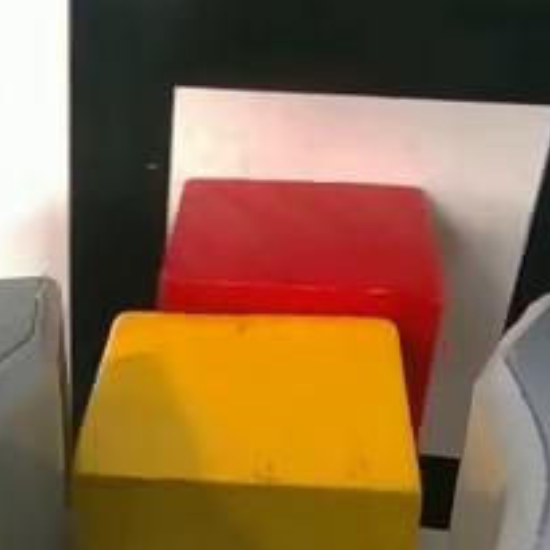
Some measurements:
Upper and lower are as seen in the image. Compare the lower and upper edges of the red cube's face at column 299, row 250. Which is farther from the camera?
The upper edge.
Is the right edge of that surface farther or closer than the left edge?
Farther.
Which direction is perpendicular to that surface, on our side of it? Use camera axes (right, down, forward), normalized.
x=0.07, y=-0.89, z=-0.45
